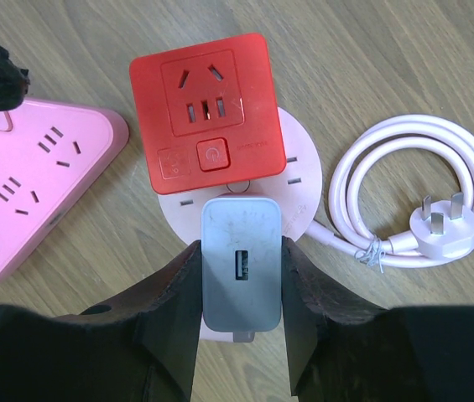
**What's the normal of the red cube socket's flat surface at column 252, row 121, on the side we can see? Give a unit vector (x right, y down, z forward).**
x=-0.13, y=0.09, z=-0.99

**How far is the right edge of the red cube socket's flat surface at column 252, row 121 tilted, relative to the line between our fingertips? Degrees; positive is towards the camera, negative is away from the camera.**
4

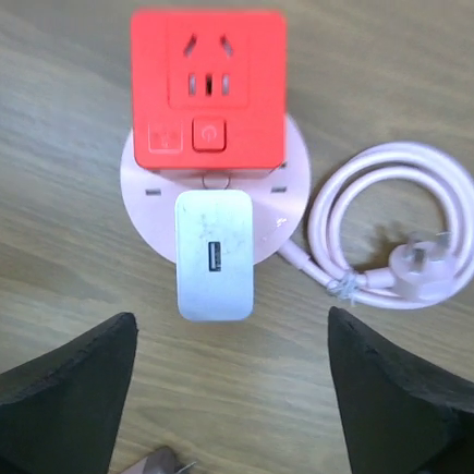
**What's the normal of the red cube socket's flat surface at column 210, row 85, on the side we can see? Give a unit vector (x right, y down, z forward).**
x=0.01, y=0.08, z=-1.00

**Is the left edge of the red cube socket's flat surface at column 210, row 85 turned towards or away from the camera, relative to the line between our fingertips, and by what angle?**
towards the camera by 2 degrees

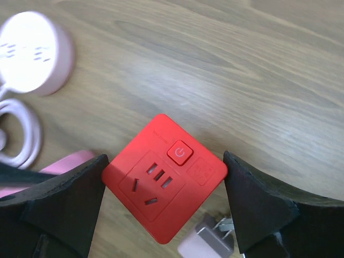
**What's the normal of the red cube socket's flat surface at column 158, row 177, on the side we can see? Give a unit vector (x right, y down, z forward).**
x=-0.17, y=-0.35, z=-0.92

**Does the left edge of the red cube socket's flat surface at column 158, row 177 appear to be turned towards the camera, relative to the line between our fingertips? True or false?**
false

